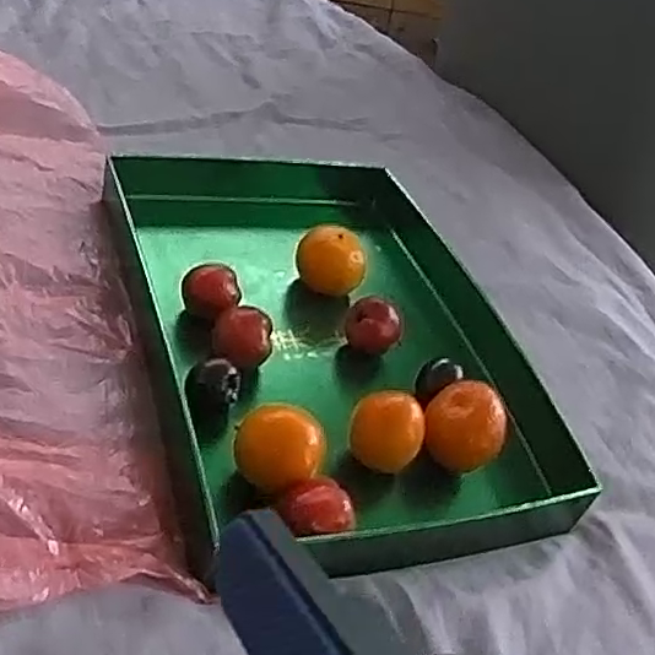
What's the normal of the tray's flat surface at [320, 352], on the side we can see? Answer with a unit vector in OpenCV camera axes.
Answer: [0.30, -0.75, -0.59]
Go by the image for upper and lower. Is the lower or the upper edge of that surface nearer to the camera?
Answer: The lower edge.
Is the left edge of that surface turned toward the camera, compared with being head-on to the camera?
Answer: Yes.
